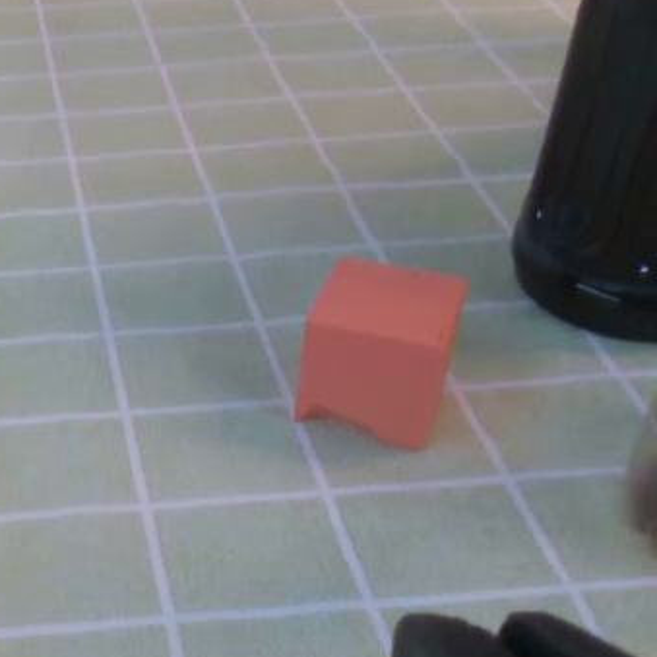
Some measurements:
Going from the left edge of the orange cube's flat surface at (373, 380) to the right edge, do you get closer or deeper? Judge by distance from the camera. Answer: Closer.
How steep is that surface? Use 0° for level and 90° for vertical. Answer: 89°.
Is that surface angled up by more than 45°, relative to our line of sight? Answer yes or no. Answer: No.
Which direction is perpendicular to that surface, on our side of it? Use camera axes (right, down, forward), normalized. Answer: (-0.24, 0.52, -0.82)
